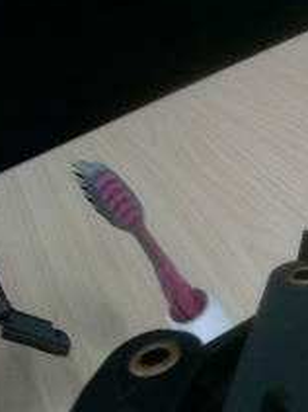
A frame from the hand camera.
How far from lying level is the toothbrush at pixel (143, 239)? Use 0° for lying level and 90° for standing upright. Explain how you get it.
Ends: upper (85, 157); lower (197, 316)
Axis, lower to upper (right, down, forward): x=-0.38, y=-0.67, z=-0.63
Up: x=-0.40, y=-0.66, z=-0.64
Result: 89 degrees
